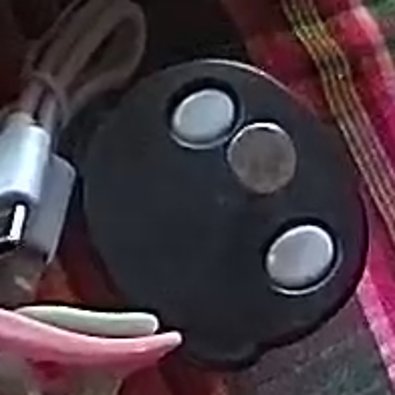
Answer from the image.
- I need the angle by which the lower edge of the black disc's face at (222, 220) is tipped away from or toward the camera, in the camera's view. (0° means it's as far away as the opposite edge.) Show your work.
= Normal (right, down, forward): x=0.12, y=-0.45, z=-0.89
Result: 26° toward
